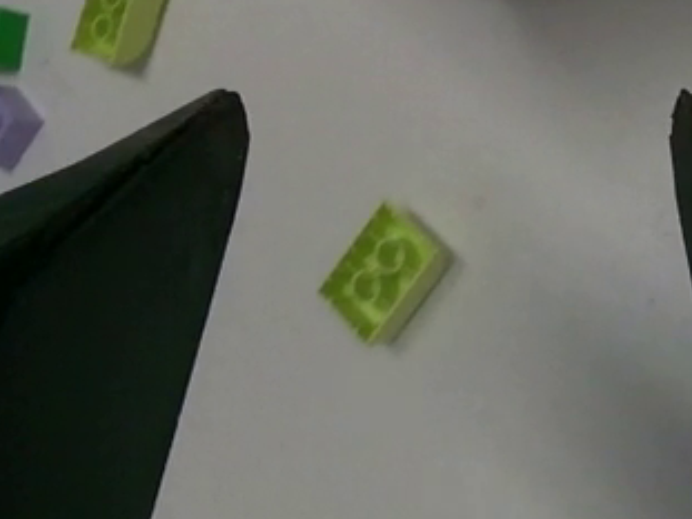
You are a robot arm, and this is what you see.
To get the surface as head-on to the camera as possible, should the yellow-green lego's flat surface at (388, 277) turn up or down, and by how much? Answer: Turn it up by 5 degrees.
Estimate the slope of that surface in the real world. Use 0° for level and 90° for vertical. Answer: 2 degrees.
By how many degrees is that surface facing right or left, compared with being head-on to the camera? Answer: Left by 29 degrees.
